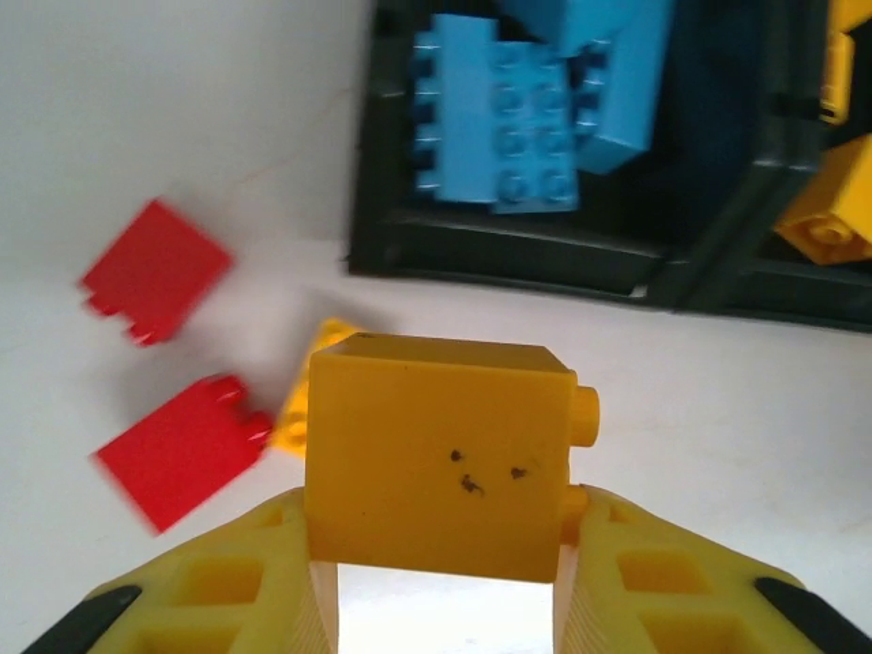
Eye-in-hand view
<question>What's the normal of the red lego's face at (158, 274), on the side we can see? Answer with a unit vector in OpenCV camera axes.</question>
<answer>[0.22, -0.01, -0.98]</answer>
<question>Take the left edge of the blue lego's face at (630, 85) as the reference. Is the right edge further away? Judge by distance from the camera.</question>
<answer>yes</answer>
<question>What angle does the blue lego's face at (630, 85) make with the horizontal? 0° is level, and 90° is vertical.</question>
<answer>1 degree</answer>
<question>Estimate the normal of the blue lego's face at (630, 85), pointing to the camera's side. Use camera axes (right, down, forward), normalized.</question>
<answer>[0.17, -0.01, -0.98]</answer>
